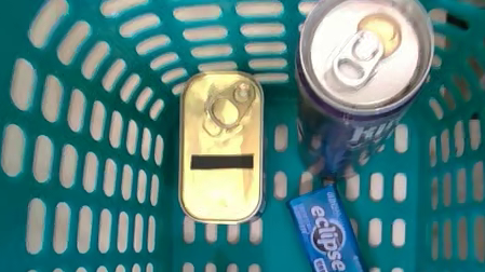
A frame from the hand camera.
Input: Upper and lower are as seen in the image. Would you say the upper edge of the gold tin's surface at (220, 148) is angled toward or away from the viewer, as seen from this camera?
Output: away
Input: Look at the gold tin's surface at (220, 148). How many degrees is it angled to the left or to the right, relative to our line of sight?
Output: 10 degrees left
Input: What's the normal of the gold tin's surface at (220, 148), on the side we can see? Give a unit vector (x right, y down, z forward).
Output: x=-0.12, y=-0.24, z=-0.96
